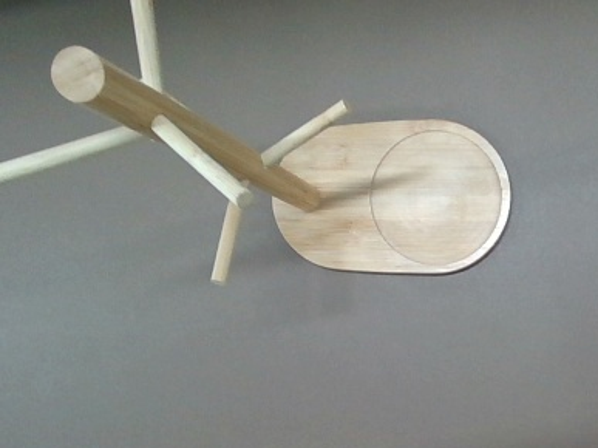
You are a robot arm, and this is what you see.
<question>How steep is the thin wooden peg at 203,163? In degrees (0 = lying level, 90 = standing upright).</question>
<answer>15°</answer>
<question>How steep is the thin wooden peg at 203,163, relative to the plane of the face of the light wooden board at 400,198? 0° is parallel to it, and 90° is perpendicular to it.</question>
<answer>16°</answer>
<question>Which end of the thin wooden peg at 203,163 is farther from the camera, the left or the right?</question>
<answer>Left</answer>
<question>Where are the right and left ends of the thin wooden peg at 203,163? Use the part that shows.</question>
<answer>249,203 and 153,119</answer>
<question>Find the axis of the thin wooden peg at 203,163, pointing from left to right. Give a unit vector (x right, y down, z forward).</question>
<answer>(0.61, 0.53, -0.60)</answer>
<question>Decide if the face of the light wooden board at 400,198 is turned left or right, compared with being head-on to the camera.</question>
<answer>Left</answer>
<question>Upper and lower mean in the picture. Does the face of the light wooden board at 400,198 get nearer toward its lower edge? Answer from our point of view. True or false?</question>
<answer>True</answer>
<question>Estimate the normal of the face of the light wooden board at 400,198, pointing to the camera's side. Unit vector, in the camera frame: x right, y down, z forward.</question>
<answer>(-0.38, -0.09, -0.92)</answer>
